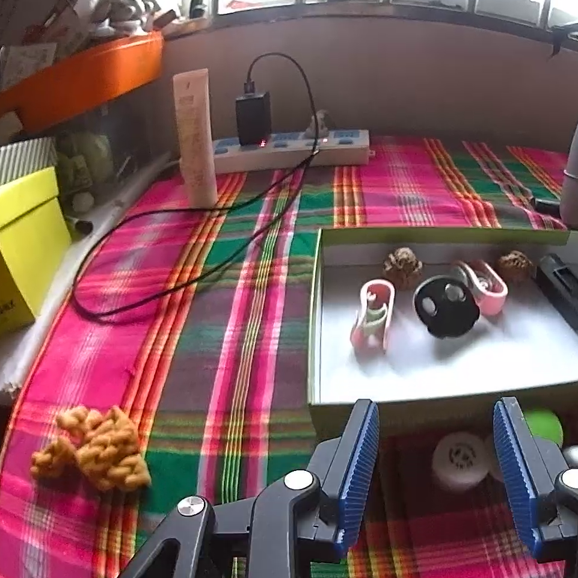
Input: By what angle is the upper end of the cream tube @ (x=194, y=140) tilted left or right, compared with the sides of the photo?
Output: 6 degrees left
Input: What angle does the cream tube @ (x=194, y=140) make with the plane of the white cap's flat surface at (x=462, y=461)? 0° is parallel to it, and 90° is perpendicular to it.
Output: 82 degrees
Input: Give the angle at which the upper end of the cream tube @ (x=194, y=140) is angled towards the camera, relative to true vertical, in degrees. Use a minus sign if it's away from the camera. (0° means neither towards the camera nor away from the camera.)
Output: -6
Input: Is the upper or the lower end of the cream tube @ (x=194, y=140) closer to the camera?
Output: the upper end
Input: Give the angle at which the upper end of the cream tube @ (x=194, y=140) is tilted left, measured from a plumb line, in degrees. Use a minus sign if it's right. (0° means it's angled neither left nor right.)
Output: -2
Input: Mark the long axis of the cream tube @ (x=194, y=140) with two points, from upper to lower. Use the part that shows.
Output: (x=191, y=70) and (x=204, y=210)
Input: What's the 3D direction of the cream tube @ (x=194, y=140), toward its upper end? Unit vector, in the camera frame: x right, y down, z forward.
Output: x=-0.13, y=-0.82, z=-0.55
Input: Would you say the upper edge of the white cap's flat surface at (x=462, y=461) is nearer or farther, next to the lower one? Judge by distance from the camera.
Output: farther
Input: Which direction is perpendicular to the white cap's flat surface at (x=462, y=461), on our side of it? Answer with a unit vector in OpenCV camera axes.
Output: x=-0.16, y=-0.74, z=-0.65
